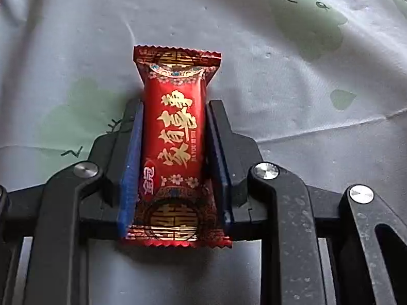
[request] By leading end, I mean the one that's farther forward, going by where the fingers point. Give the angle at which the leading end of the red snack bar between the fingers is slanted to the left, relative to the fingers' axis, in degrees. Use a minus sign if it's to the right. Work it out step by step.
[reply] Ends: upper (174, 45); lower (174, 249)
Axis, lower to upper (right, down, forward): [-0.05, -0.96, 0.29]
Fingers: [-0.10, -0.61, 0.78]
Result: 0
